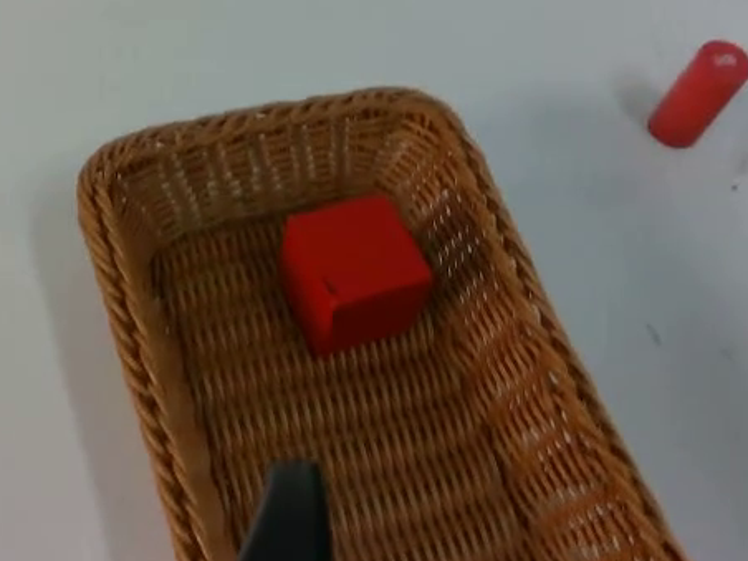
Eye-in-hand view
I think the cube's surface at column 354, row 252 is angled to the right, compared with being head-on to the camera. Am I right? yes
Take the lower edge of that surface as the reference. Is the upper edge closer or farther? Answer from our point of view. farther
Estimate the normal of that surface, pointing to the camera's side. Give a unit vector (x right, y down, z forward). (0.18, -0.50, -0.85)
